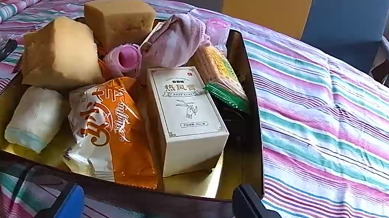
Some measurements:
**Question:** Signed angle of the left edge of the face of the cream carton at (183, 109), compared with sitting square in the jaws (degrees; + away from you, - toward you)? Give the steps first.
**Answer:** Normal (right, down, forward): (0.18, -0.72, -0.67)
Line between the fingertips: (0.99, 0.01, 0.16)
Result: -4

